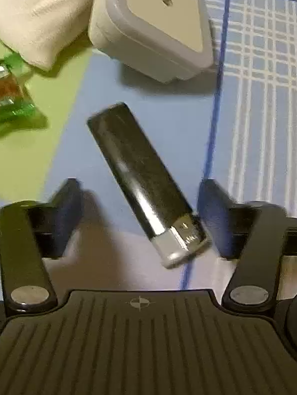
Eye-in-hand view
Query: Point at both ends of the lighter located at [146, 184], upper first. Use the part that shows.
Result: [102, 109] and [191, 258]
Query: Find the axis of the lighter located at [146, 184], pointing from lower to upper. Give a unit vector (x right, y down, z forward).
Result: x=-0.48, y=-0.83, z=0.28
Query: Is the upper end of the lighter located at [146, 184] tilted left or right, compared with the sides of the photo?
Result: Left
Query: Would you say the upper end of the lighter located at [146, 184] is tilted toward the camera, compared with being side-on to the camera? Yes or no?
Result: No
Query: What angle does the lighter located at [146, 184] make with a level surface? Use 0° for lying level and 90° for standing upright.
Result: 2 degrees
